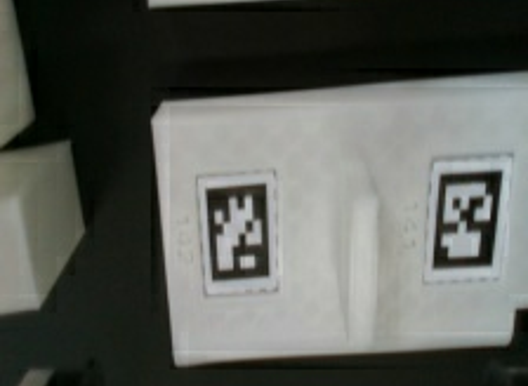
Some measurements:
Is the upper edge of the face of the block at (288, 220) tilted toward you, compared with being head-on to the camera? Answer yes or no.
Yes.
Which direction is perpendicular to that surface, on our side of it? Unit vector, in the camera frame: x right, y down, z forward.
x=-0.02, y=0.36, z=-0.93
